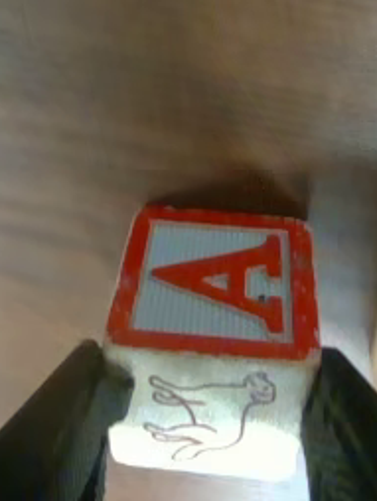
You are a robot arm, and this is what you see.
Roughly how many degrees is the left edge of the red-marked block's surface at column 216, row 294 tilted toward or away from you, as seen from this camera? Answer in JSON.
{"direction": "toward", "degrees": 4}
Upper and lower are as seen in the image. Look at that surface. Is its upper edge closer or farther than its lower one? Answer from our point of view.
Farther
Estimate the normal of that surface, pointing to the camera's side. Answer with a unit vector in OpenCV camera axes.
x=0.03, y=-0.67, z=-0.74
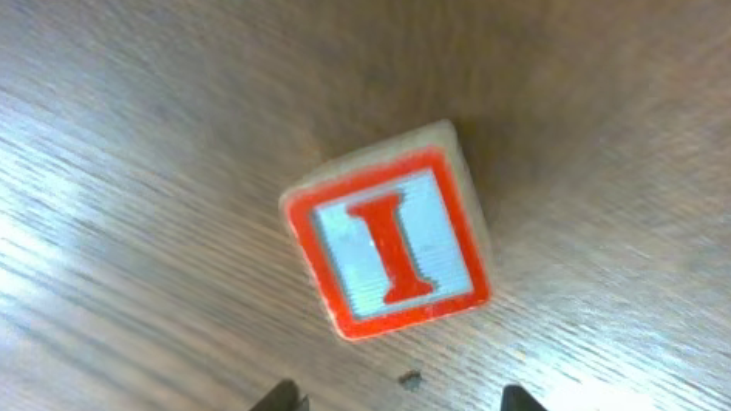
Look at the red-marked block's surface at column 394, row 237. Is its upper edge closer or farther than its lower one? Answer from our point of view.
Closer
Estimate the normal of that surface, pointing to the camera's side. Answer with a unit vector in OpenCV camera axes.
x=-0.21, y=0.27, z=-0.94
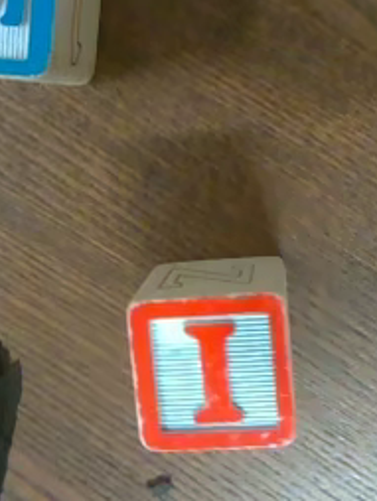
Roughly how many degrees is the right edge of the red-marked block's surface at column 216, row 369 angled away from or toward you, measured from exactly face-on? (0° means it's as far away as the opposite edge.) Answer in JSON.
{"direction": "toward", "degrees": 5}
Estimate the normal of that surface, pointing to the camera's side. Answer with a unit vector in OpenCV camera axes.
x=-0.12, y=0.21, z=-0.97
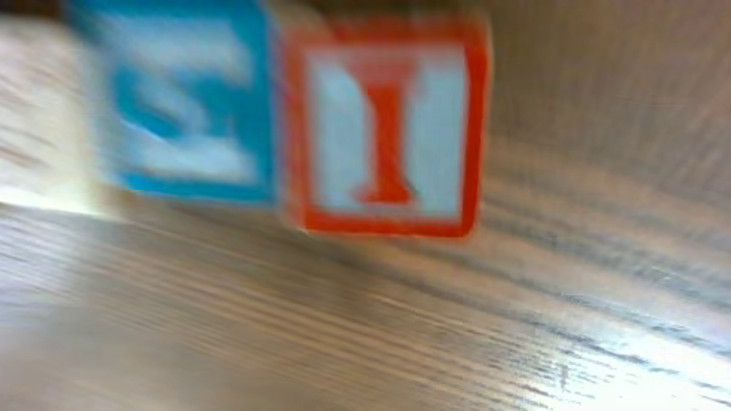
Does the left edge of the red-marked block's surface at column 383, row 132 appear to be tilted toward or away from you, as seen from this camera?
Away
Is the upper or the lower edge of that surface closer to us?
The upper edge
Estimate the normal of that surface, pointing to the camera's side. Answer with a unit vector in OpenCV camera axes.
x=-0.21, y=0.28, z=-0.94
